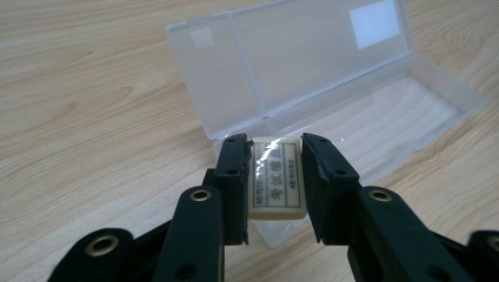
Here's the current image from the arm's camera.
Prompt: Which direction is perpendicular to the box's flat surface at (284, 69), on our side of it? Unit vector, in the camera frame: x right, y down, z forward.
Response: x=0.45, y=0.10, z=-0.89

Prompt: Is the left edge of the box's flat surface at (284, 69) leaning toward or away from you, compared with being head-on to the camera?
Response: Toward me

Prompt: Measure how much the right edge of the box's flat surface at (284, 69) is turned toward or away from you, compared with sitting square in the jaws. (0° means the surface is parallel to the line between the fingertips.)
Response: Away from me by 26°

